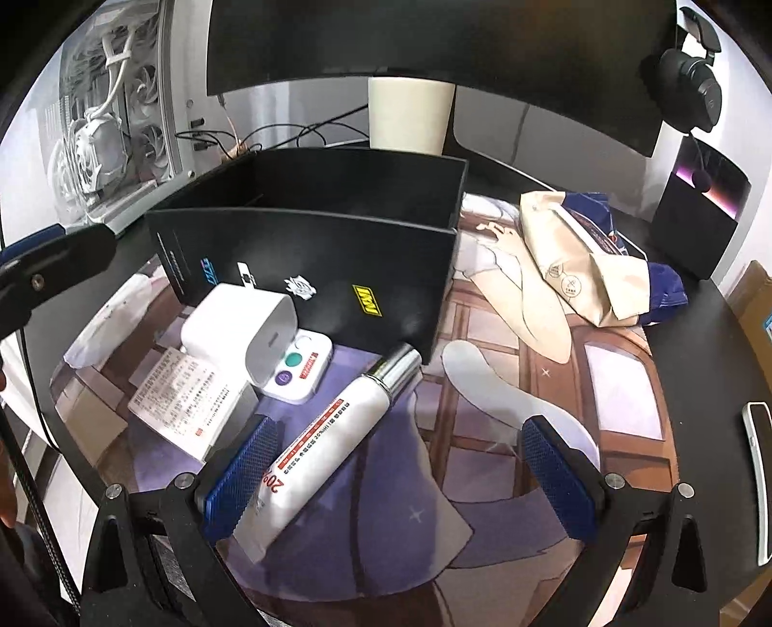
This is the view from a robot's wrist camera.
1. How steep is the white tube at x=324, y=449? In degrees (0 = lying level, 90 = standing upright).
2°
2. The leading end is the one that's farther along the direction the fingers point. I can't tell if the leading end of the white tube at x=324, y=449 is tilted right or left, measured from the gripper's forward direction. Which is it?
right
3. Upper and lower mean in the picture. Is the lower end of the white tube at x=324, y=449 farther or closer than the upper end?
closer
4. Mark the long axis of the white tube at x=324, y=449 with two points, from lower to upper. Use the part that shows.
x=236, y=547 and x=412, y=347
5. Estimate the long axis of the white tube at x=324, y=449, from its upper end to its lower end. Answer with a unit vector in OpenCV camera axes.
x=-0.59, y=0.57, z=-0.57
